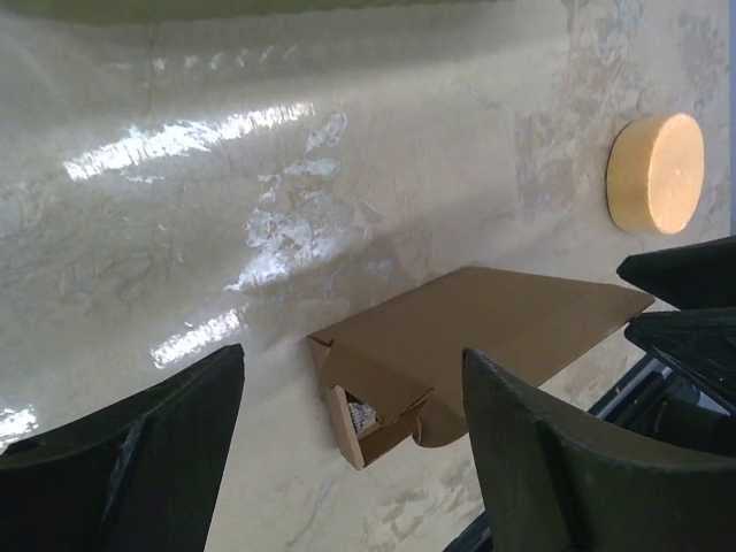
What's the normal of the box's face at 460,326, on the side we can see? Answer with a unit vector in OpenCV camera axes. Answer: (-0.21, -0.93, -0.29)
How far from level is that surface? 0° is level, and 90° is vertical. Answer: 90 degrees
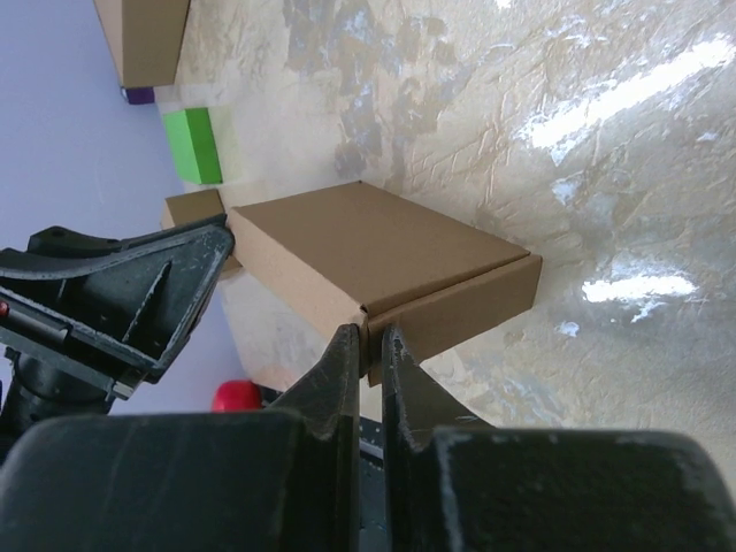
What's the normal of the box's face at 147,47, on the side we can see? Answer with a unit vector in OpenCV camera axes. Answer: (0.29, 0.96, 0.05)
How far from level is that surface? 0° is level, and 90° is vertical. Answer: 90 degrees
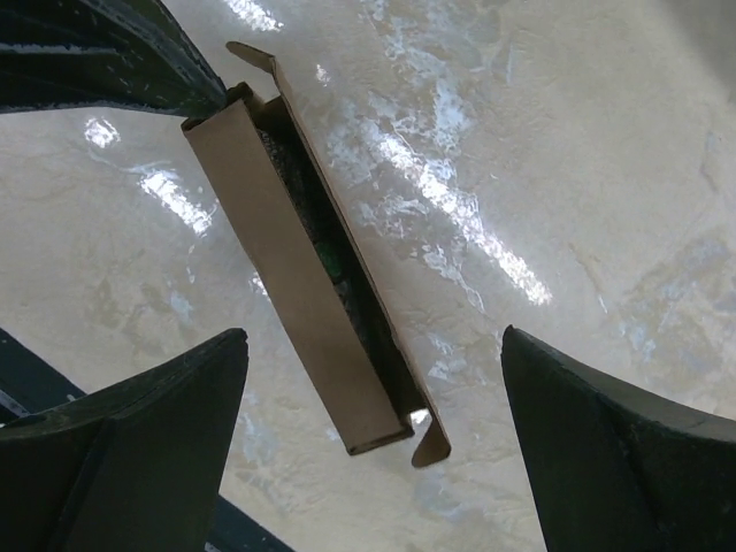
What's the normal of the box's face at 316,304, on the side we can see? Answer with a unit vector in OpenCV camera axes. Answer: (-0.10, 0.22, -0.97)
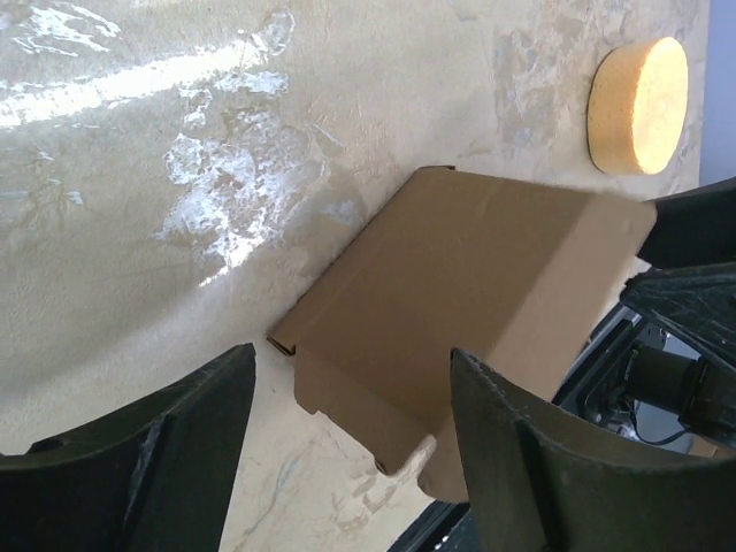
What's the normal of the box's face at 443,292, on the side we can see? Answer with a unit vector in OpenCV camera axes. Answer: (-0.42, -0.64, -0.65)
